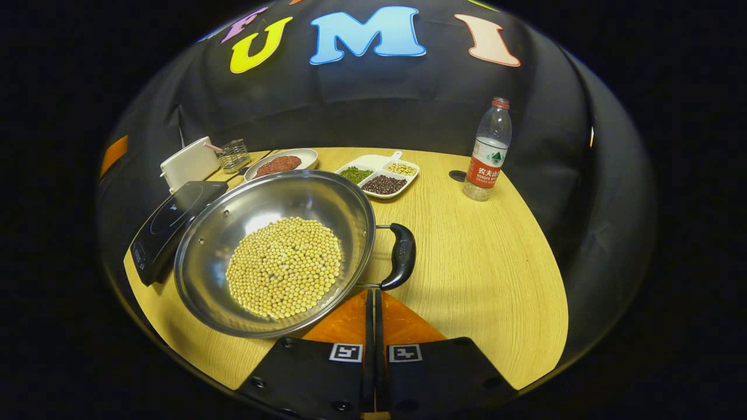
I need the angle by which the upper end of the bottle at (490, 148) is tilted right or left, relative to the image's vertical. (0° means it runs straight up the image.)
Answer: right by 17°
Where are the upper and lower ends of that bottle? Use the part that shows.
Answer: (502, 98) and (471, 198)
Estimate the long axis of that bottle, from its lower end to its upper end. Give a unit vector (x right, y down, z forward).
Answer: (0.10, -0.82, -0.56)
